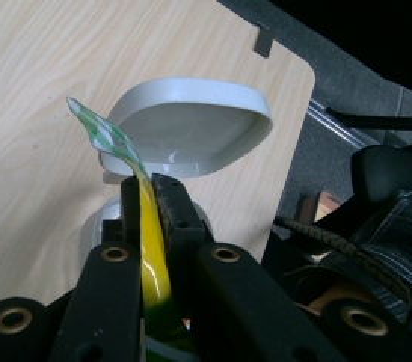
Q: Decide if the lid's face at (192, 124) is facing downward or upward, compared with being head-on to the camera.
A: downward
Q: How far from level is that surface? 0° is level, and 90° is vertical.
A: 87 degrees
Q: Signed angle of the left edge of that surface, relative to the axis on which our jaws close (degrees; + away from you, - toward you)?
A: -2
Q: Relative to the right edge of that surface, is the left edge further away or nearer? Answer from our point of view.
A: nearer
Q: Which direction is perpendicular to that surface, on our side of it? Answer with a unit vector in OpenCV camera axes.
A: [0.13, 0.94, -0.33]
